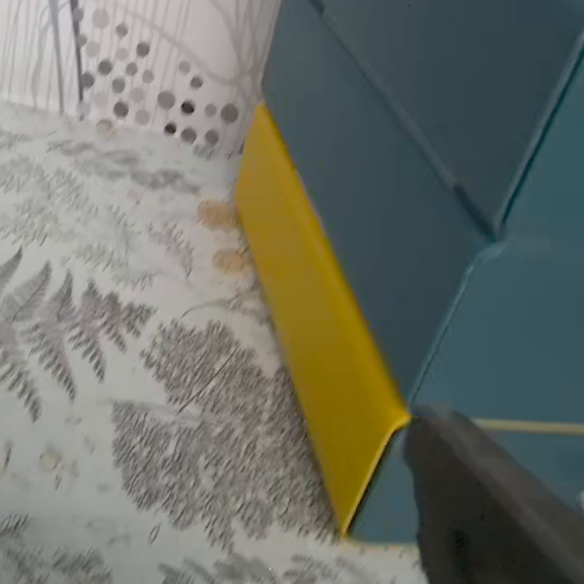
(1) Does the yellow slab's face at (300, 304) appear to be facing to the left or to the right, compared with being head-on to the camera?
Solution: left
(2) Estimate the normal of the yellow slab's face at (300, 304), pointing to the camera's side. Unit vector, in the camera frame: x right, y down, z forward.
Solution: x=-0.93, y=-0.01, z=-0.37
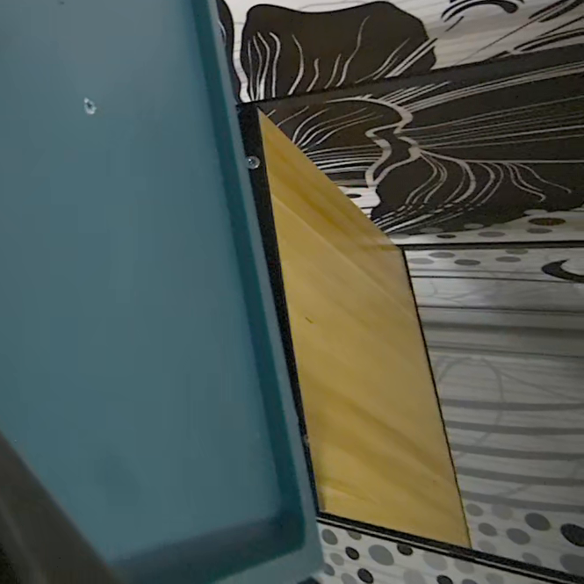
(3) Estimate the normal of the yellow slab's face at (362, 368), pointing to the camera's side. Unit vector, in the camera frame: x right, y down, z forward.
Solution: x=0.96, y=-0.08, z=-0.25
